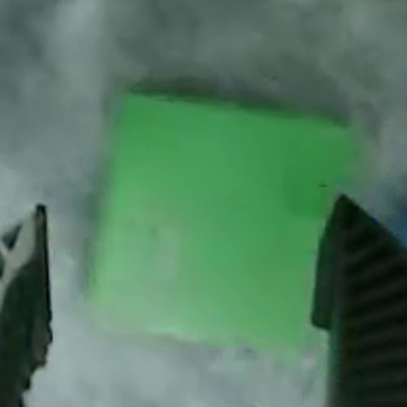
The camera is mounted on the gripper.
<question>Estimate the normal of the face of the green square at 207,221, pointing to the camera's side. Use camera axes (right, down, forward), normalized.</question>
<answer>(0.05, 0.39, -0.92)</answer>
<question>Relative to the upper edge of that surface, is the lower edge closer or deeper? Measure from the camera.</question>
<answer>deeper</answer>
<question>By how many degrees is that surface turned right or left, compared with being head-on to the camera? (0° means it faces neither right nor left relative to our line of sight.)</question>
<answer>right by 3 deg</answer>
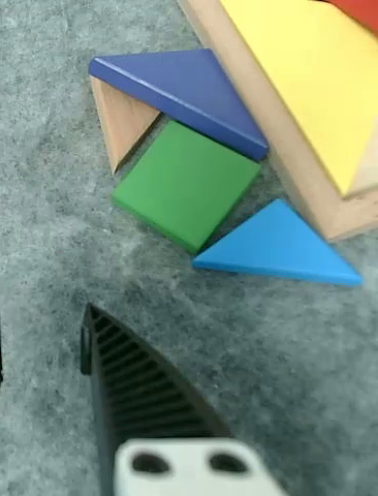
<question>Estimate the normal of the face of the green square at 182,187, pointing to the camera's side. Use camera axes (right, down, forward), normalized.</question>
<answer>(0.11, -0.25, -0.96)</answer>
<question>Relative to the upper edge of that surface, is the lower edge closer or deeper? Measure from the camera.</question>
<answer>closer</answer>
